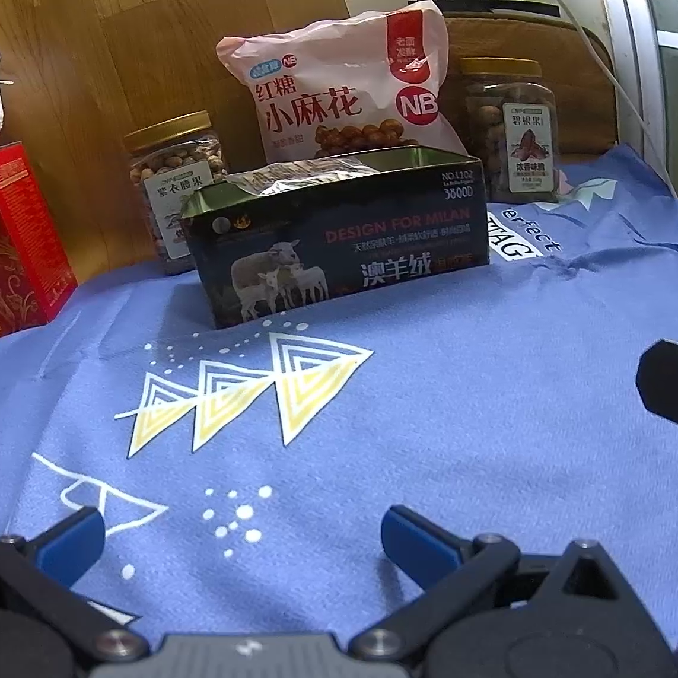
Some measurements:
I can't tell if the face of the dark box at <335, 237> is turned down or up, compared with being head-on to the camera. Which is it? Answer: down
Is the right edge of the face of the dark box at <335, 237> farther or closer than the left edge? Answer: farther
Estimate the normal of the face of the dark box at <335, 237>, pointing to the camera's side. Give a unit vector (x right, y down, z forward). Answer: [0.21, 0.46, -0.86]
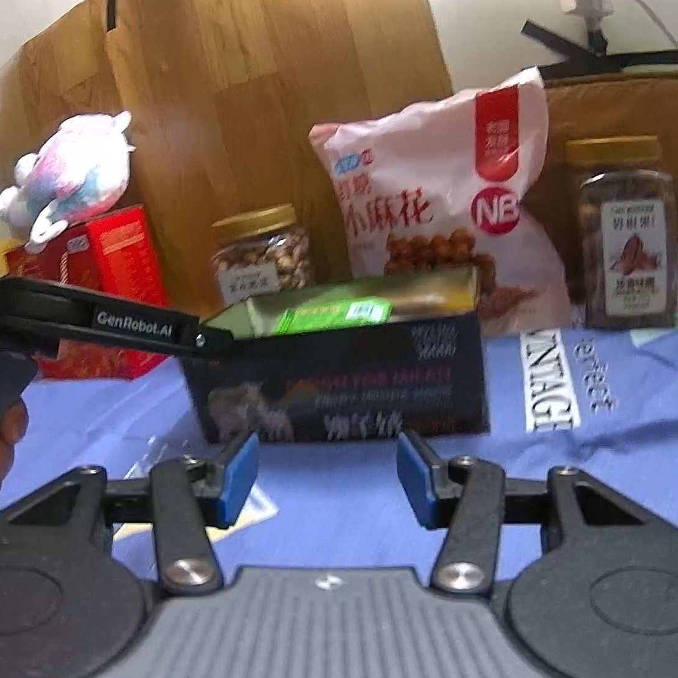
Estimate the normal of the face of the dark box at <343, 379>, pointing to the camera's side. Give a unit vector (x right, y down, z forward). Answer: [-0.26, 0.39, -0.88]
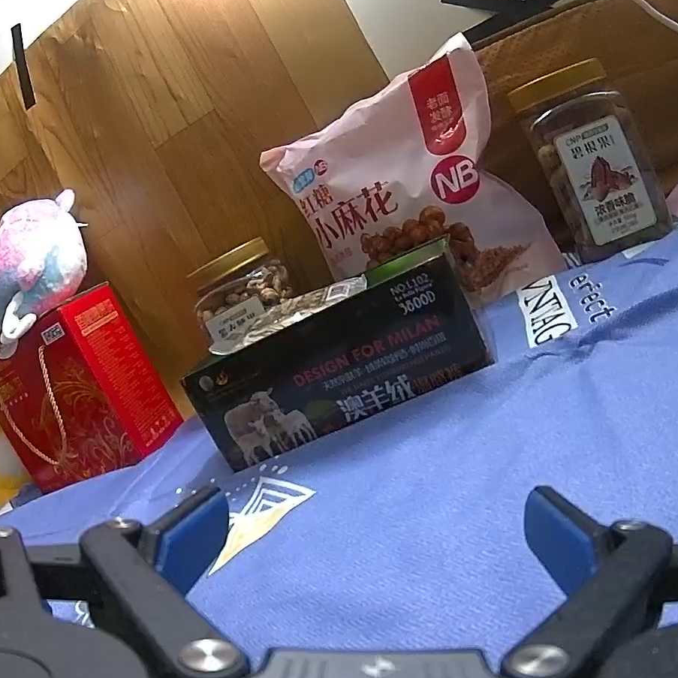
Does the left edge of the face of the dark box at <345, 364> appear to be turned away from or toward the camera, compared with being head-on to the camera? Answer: away
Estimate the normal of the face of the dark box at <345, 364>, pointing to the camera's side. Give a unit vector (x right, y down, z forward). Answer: [-0.18, 0.32, -0.93]
